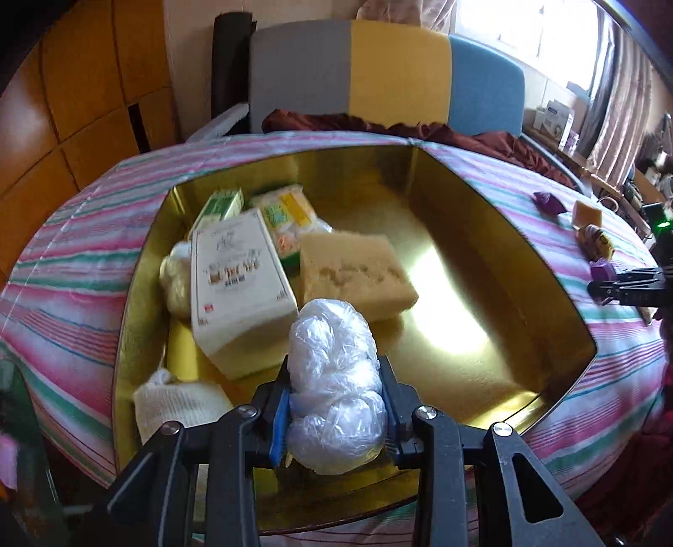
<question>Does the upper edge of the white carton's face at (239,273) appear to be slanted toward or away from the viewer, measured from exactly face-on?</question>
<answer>away</answer>
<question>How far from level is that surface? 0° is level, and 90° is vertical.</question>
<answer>3 deg</answer>
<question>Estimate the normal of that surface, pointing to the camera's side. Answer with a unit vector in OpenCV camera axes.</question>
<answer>x=0.00, y=-0.70, z=-0.71</answer>
